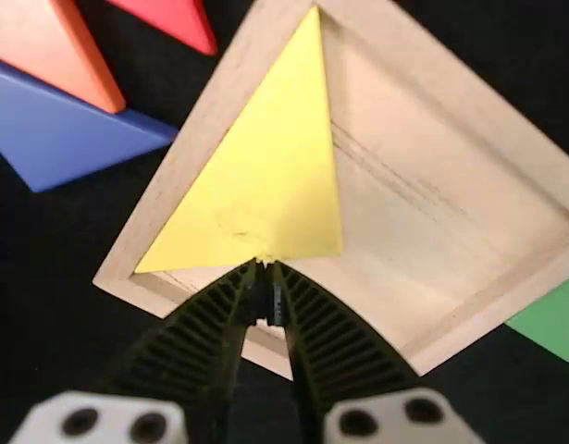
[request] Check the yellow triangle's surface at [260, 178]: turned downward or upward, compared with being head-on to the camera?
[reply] downward
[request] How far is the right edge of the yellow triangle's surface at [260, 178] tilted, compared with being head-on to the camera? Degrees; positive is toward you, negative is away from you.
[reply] 5
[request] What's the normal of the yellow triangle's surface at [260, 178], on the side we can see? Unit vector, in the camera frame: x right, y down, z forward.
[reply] x=-0.03, y=0.56, z=-0.83
